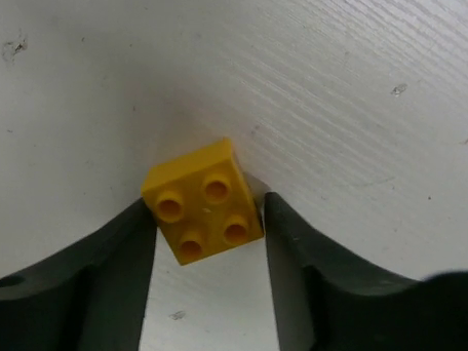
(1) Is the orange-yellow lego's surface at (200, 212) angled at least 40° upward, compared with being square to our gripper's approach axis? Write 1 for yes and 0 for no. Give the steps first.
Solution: Normal (right, down, forward): (0.03, 0.42, -0.91)
Fingers: (-0.02, -0.81, 0.59)
Result: 0
